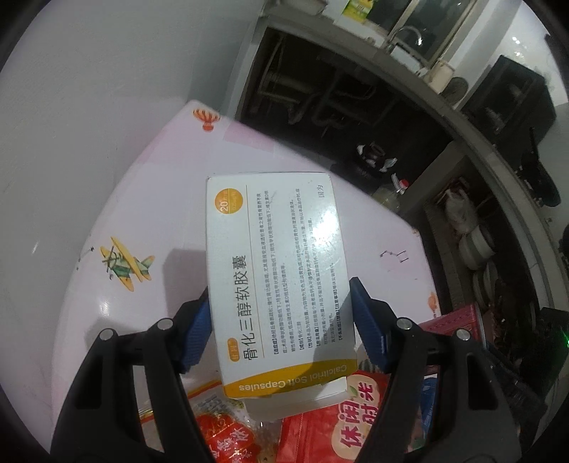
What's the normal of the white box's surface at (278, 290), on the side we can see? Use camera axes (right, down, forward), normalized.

(0.18, -0.29, -0.94)

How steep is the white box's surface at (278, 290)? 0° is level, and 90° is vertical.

20 degrees

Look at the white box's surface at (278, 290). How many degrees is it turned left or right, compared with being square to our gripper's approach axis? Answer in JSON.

{"direction": "right", "degrees": 12}

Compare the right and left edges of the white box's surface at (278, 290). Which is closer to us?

Left

